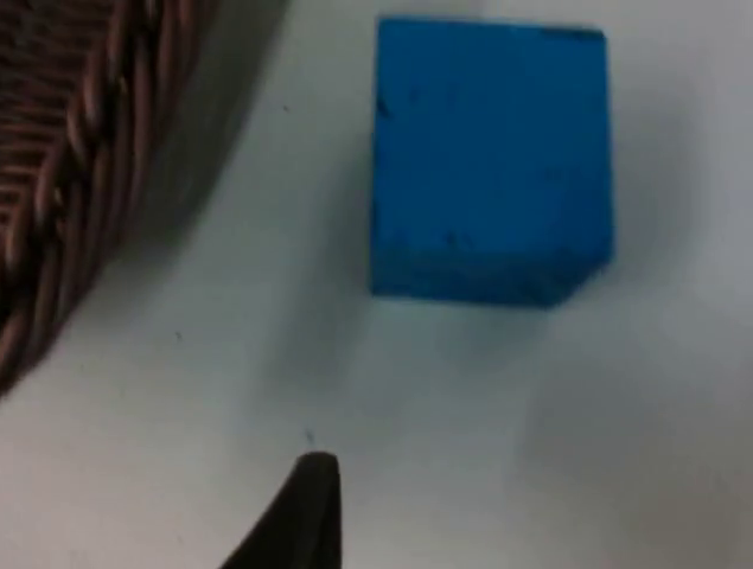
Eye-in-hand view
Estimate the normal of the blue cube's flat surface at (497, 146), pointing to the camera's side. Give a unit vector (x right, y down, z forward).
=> (0.01, -0.24, -0.97)
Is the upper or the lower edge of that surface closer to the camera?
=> Lower.
